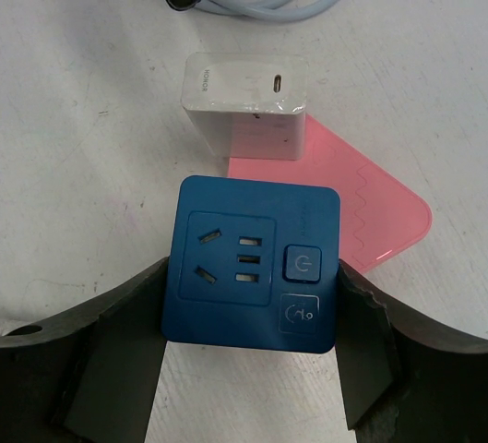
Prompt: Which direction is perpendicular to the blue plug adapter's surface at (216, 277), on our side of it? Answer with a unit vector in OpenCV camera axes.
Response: (-0.03, -0.29, -0.96)

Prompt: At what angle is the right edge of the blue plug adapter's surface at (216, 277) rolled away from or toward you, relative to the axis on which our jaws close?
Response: 2 deg away from me

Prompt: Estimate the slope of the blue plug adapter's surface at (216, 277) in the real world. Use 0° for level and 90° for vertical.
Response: 8 deg

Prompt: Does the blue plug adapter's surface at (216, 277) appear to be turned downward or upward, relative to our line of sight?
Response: upward

